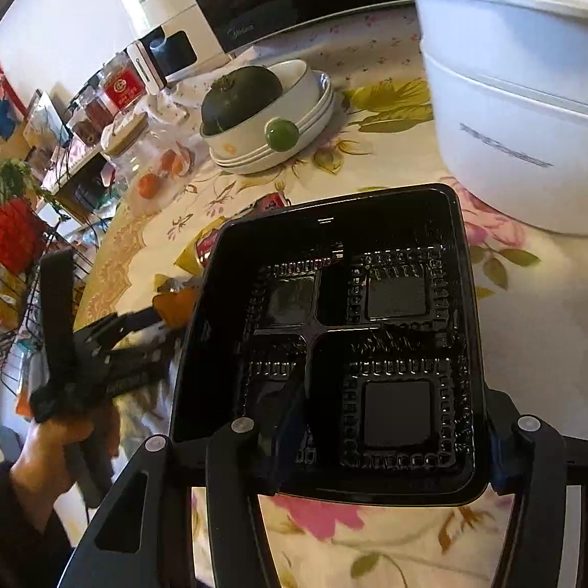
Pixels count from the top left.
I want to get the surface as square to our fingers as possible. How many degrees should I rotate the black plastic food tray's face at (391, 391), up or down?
Turn it 44° down
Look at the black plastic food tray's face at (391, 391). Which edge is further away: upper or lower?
Upper
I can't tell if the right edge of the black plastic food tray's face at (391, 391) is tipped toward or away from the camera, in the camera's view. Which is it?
Toward
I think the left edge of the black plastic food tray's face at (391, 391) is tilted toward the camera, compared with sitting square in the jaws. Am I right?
No
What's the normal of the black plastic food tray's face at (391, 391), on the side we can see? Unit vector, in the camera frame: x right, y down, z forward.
x=-0.46, y=-0.45, z=-0.77
